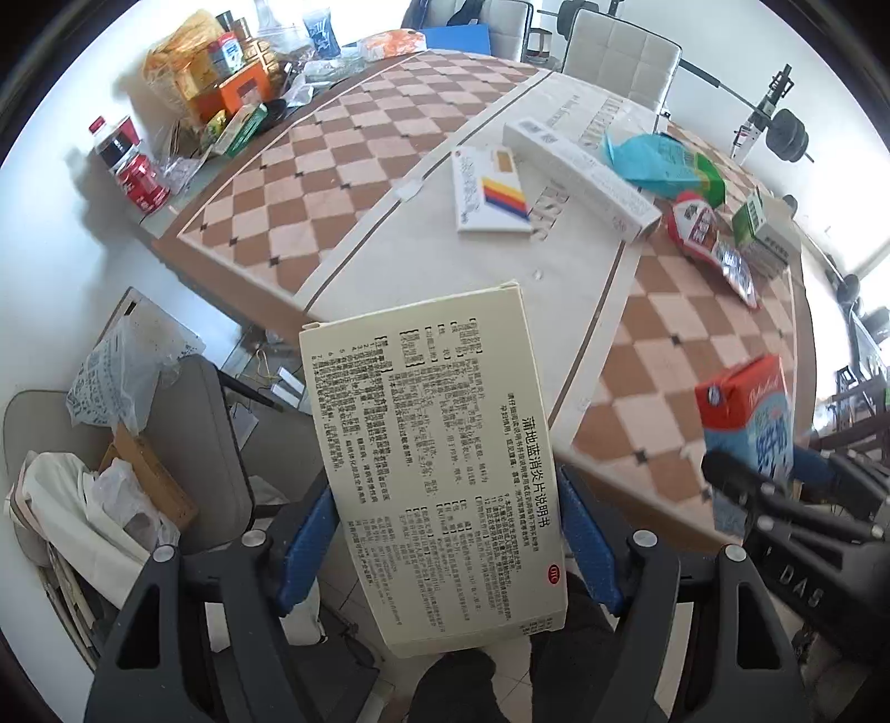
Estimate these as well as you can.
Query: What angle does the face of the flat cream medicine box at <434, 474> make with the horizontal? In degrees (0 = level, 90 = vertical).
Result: 18°
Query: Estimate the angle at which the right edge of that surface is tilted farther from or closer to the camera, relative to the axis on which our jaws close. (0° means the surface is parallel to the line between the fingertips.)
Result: 0°
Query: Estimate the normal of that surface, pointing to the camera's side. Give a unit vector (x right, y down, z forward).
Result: x=0.01, y=-0.05, z=-1.00
